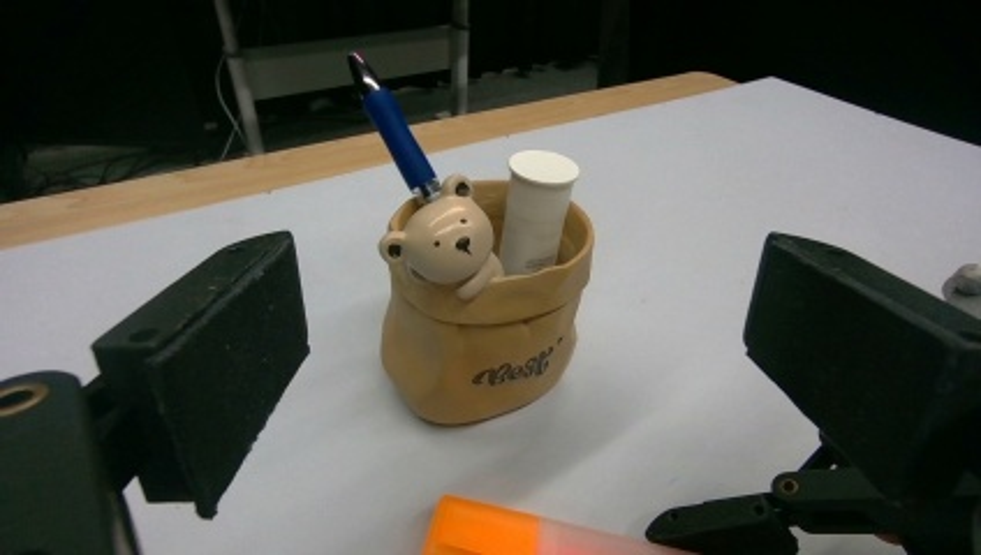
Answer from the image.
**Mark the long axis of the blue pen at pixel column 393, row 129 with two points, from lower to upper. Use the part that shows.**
column 432, row 198 and column 351, row 52

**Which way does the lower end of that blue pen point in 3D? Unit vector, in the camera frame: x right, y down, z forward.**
x=0.47, y=0.86, z=0.21

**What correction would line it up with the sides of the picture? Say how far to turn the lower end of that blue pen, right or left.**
turn it 29 degrees left

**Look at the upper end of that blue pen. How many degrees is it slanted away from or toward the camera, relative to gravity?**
32 degrees away

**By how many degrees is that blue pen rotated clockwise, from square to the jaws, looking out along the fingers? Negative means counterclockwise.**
-28

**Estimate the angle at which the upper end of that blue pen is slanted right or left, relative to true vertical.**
29 degrees left

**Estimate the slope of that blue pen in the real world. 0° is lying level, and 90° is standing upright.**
50 degrees

